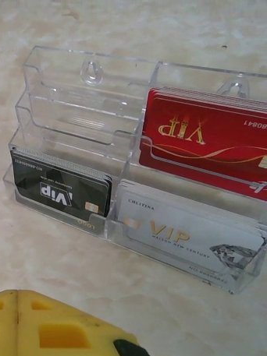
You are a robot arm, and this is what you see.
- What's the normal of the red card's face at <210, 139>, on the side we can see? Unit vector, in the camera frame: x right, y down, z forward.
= (-0.32, 0.54, -0.78)
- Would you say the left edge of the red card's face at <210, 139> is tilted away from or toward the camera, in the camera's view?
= away from the camera
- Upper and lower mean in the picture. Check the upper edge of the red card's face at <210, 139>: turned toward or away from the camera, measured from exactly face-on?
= toward the camera
